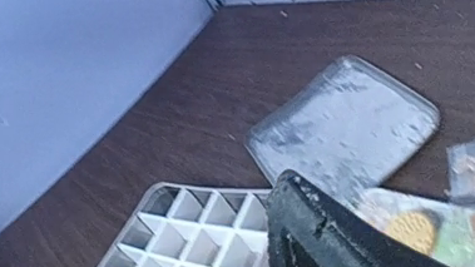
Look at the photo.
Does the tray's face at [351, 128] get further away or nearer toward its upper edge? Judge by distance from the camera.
Further away.
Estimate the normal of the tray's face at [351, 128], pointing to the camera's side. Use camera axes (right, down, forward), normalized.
(-0.45, -0.61, -0.65)
